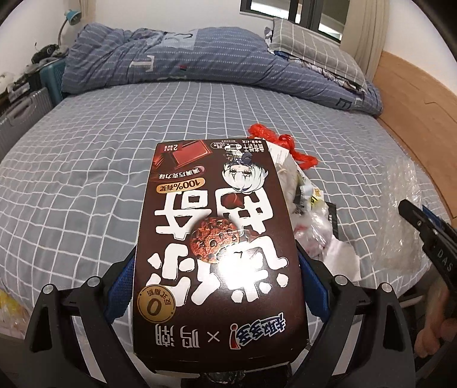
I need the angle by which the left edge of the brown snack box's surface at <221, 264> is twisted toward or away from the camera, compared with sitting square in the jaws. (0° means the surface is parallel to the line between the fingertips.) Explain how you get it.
Normal (right, down, forward): [0.06, -0.57, -0.82]
Line between the fingertips: [1.00, 0.01, 0.08]
Result: Away from the camera by 1 degree
